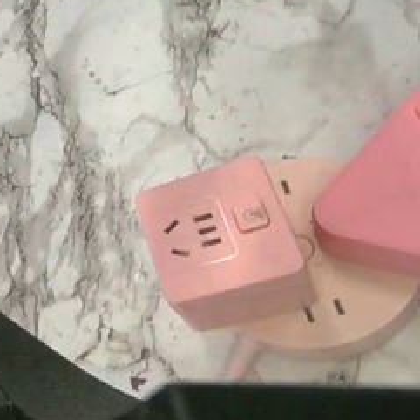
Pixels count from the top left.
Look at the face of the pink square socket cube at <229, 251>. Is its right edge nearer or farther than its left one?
nearer
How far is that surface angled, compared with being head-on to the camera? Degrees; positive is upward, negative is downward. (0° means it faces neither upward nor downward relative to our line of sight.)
18
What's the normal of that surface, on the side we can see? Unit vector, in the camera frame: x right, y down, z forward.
[-0.18, -0.35, -0.92]
